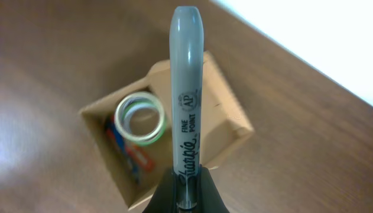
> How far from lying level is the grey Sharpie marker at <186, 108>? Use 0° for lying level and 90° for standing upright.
31 degrees.
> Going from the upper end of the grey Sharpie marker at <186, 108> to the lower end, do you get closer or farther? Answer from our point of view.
Farther.
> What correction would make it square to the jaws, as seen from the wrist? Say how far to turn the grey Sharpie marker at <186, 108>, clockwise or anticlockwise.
0 degrees.
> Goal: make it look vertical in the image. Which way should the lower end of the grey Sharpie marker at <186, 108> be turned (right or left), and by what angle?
0 degrees.
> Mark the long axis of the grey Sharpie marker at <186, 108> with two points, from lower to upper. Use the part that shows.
<185, 210> and <187, 6>
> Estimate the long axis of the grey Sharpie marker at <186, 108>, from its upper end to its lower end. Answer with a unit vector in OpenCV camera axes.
(-0.01, 0.93, 0.37)
